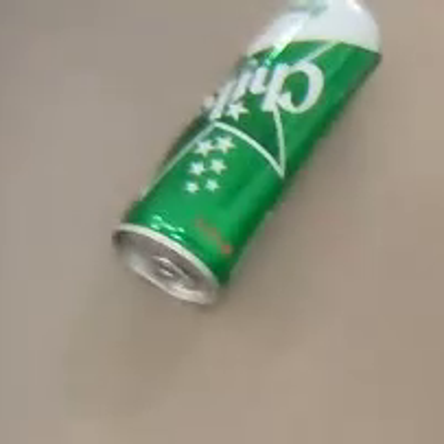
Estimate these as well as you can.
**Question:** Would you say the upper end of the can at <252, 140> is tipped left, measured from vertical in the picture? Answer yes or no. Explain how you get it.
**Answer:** Ends: upper <360, 3>; lower <159, 287>
Result: no

